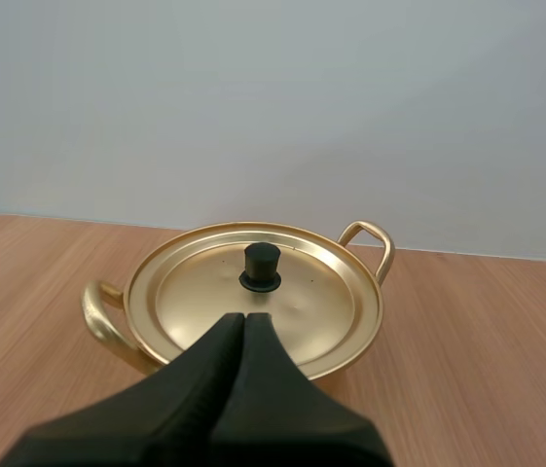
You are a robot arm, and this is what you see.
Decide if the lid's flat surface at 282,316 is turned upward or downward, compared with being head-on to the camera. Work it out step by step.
Normal (right, down, forward): [0.12, -0.91, -0.39]
Result: Up.
